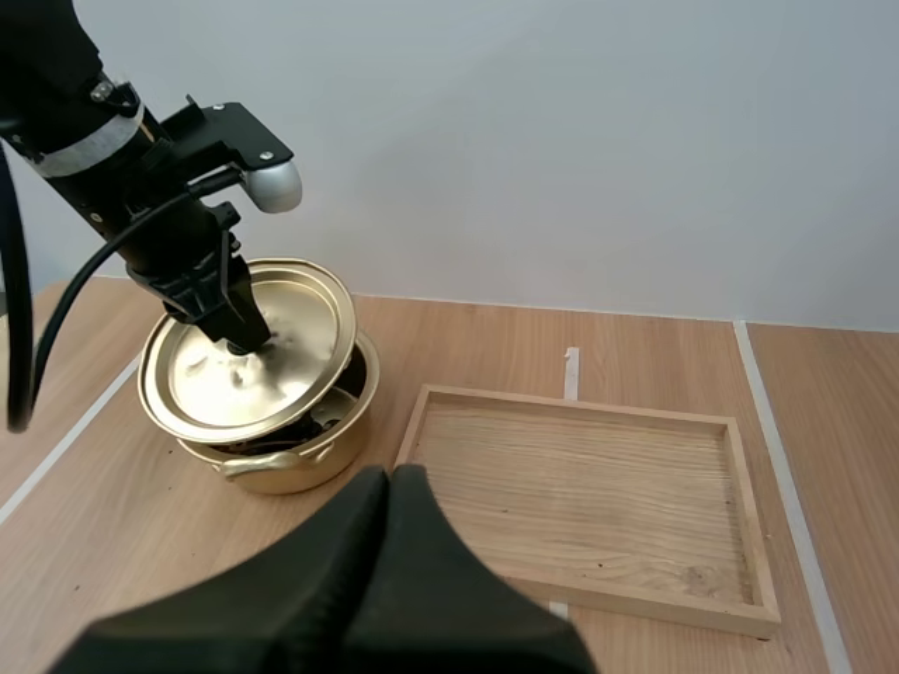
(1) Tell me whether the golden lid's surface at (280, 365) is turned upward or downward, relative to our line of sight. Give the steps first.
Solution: Normal (right, down, forward): (-0.13, -0.59, -0.79)
Result: up
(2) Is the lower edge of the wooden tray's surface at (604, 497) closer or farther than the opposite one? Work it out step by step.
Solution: Normal (right, down, forward): (-0.08, -0.74, -0.66)
Result: closer
